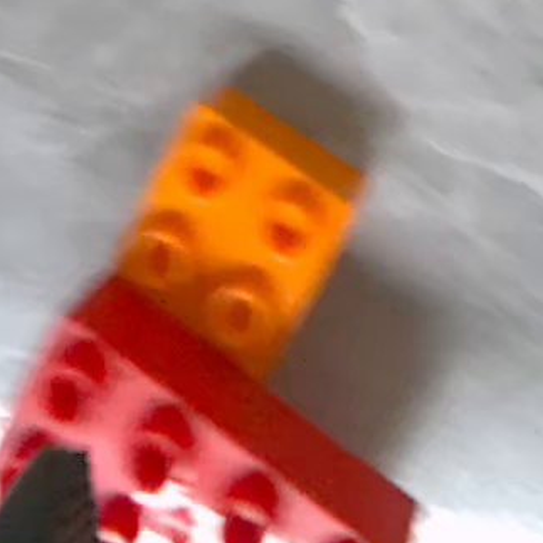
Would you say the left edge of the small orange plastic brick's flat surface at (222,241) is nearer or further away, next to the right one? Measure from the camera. Further away
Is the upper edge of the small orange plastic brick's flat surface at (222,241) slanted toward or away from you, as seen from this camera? Toward
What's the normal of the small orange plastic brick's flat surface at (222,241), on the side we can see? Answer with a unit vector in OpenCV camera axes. [-0.18, 0.23, -0.96]
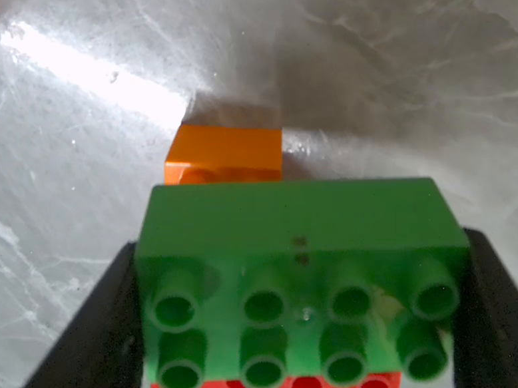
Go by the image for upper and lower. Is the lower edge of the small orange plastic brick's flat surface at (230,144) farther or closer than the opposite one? Closer
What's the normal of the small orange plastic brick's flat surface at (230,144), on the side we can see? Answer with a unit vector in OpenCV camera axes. [0.06, -0.83, -0.55]
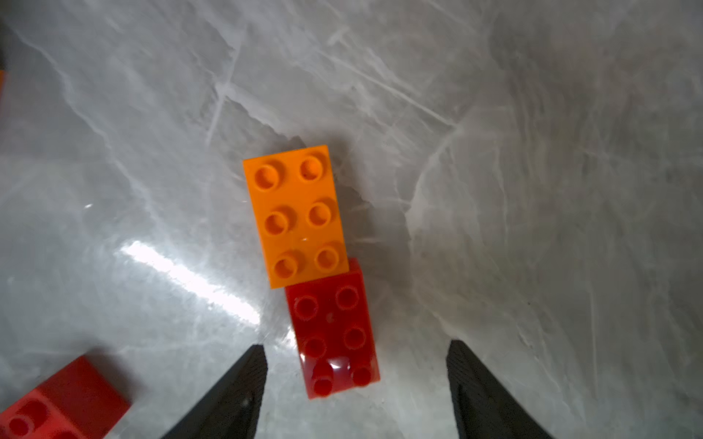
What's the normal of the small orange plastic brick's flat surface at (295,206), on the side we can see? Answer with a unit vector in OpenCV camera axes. [0.14, 0.14, -0.98]
